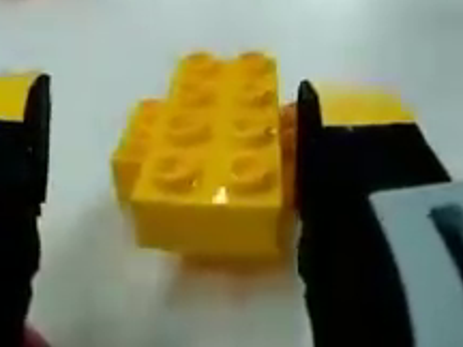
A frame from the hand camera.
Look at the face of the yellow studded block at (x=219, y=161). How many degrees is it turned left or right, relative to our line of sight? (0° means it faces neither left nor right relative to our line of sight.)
8 deg left

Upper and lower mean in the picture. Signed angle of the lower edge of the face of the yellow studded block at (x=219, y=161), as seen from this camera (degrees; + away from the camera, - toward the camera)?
-43

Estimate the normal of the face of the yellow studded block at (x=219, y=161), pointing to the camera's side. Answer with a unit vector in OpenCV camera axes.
[-0.09, -0.66, -0.75]

